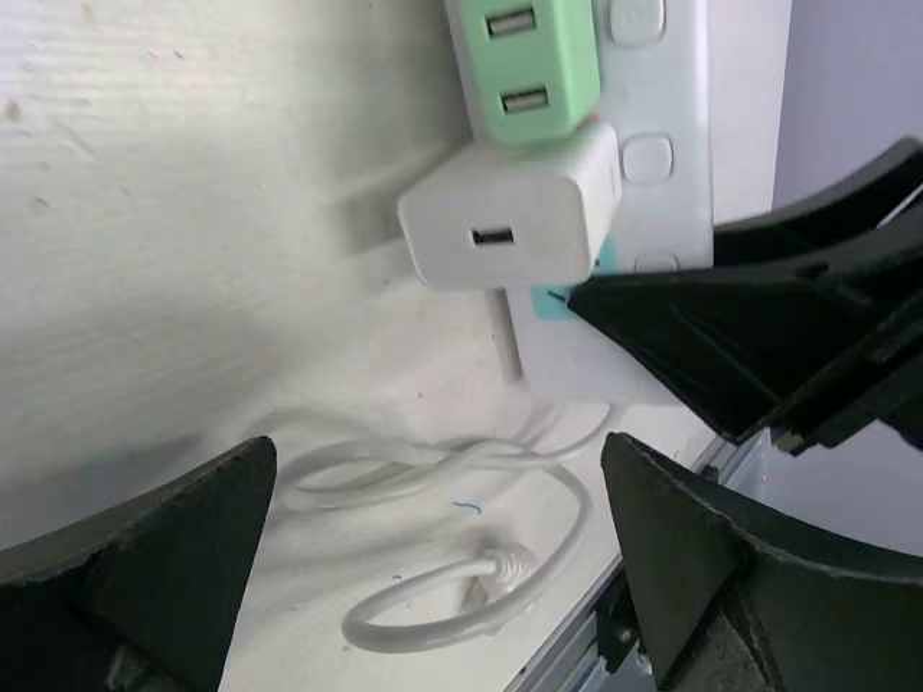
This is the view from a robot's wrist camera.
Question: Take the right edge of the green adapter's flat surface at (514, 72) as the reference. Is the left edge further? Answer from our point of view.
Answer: yep

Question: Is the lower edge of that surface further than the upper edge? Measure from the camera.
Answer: yep

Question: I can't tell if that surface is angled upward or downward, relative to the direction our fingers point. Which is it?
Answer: upward

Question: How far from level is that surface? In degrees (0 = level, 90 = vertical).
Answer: 67 deg

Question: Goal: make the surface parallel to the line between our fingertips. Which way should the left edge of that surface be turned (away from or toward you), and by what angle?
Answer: turn it toward me by 17 deg

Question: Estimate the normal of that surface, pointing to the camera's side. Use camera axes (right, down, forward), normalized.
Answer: [-0.29, 0.55, -0.78]

